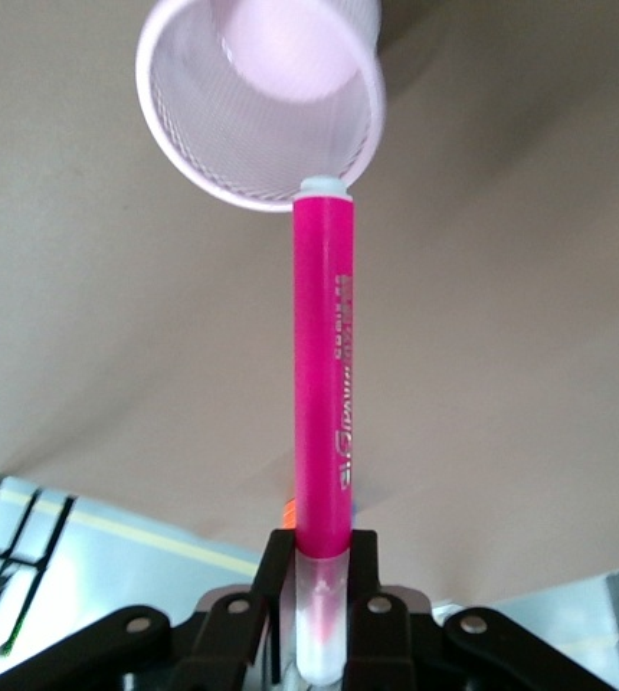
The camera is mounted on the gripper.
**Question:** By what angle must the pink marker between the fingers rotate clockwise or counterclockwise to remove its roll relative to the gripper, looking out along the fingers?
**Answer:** Turn it 2 degrees counterclockwise

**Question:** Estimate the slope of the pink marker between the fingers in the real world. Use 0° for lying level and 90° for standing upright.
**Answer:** 41 degrees

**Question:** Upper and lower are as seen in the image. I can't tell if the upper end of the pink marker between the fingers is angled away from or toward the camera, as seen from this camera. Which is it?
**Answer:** Toward

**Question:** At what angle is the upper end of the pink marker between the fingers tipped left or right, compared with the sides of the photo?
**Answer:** 0 degrees

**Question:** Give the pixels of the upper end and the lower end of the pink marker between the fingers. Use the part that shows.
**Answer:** (323,177) and (322,684)

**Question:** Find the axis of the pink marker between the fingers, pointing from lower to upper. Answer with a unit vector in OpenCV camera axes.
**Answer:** x=0.00, y=-0.99, z=-0.15

